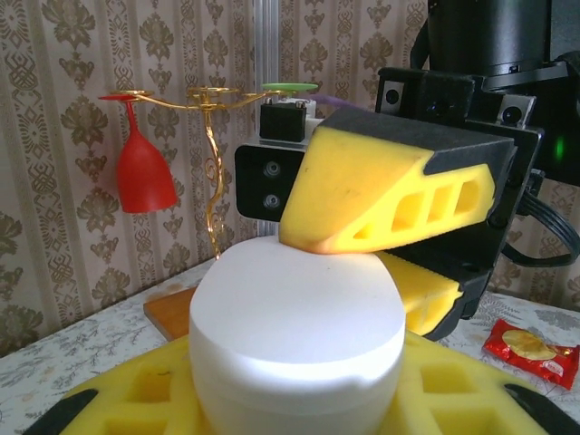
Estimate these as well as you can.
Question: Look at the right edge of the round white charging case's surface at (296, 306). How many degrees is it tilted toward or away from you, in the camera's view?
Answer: away by 3°

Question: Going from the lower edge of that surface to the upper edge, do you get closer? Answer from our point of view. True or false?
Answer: false

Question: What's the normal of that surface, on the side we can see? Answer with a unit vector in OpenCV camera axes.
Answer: x=0.03, y=-0.92, z=-0.39

